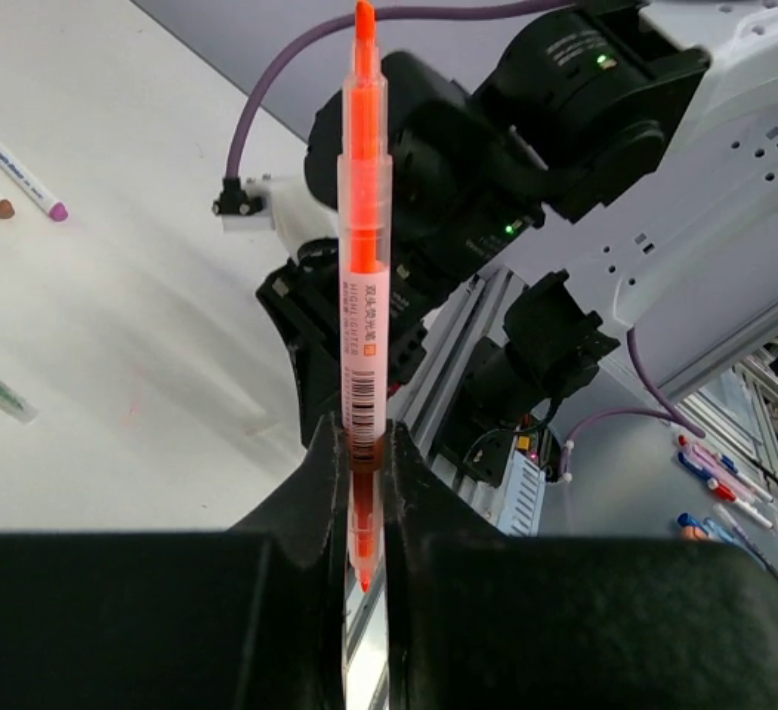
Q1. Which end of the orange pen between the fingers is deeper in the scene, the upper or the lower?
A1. The lower end.

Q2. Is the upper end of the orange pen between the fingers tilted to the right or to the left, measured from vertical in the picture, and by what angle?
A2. 0 degrees.

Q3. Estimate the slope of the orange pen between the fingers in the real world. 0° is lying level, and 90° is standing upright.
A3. 53 degrees.

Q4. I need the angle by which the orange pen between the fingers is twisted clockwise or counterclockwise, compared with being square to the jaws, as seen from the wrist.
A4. 0 degrees.

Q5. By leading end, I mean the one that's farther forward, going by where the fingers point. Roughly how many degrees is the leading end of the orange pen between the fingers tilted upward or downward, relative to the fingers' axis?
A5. Upward by 63 degrees.

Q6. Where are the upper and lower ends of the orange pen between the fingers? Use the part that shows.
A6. (366, 0) and (364, 589)

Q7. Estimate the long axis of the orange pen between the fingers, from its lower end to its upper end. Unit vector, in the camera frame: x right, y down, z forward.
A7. (0.02, -0.92, -0.38)

